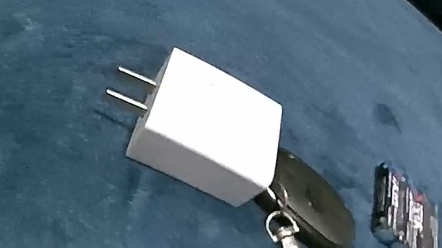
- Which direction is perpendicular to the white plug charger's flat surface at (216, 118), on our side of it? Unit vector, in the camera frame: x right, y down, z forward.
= x=0.46, y=-0.46, z=-0.75
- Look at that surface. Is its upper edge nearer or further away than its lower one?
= further away
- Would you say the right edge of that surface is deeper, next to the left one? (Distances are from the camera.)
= yep
